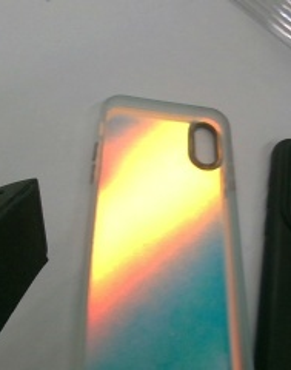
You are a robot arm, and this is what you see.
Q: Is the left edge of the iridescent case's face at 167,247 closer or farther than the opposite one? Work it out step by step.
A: Normal (right, down, forward): (0.16, -0.43, -0.89)
Result: Closer
